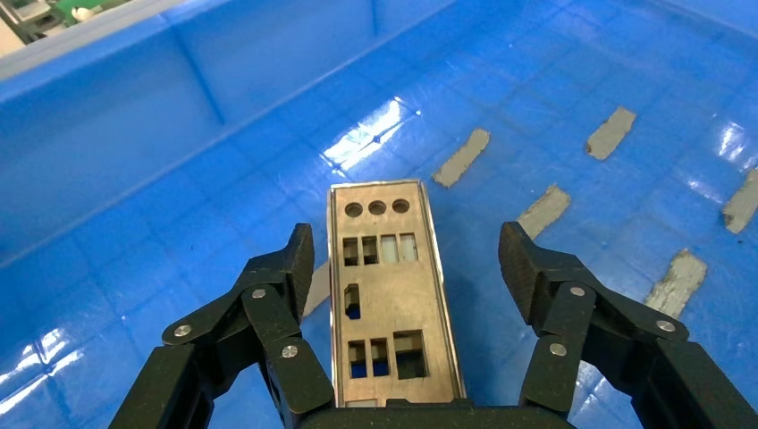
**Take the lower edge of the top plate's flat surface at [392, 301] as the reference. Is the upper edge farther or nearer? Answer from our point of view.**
Farther

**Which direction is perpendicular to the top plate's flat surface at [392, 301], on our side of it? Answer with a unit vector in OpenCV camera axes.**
x=-0.04, y=-0.57, z=-0.82

